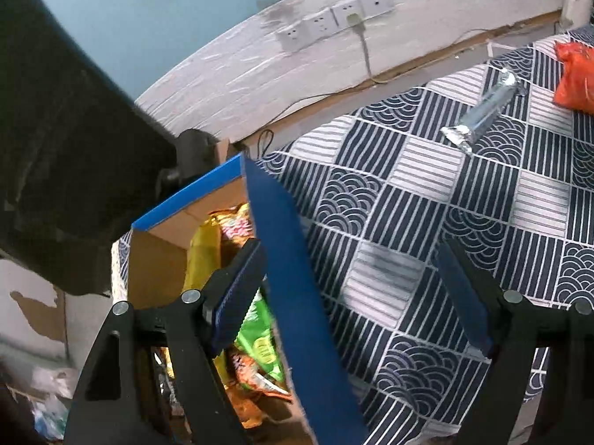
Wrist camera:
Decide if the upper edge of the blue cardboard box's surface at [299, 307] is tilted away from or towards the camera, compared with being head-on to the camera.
Away from the camera.
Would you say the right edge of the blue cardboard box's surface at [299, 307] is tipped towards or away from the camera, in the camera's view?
Away from the camera.
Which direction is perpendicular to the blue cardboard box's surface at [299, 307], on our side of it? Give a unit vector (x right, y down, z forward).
[0.88, -0.38, -0.29]
